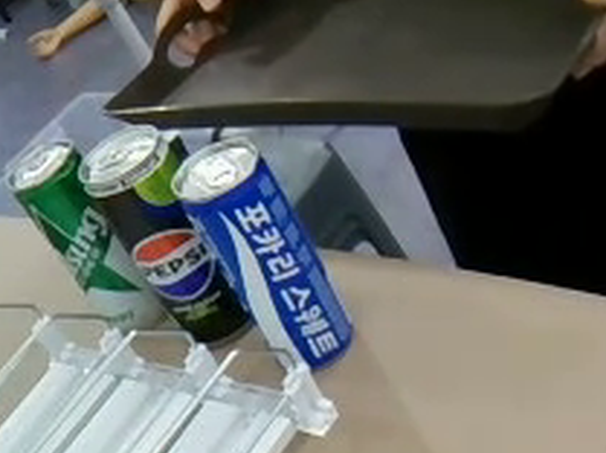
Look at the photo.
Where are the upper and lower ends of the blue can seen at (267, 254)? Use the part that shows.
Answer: (202, 148) and (329, 363)
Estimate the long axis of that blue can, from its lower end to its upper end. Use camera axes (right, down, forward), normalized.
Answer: [-0.44, -0.78, -0.44]
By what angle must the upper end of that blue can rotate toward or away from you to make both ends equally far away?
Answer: turn it away from me by 27°
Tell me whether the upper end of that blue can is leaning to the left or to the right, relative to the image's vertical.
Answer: left
